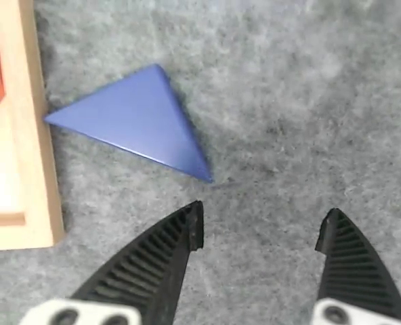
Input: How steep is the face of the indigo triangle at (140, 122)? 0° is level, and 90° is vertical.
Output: 1 degree
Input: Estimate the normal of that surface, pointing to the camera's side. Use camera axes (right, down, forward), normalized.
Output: (-0.04, 0.20, -0.98)
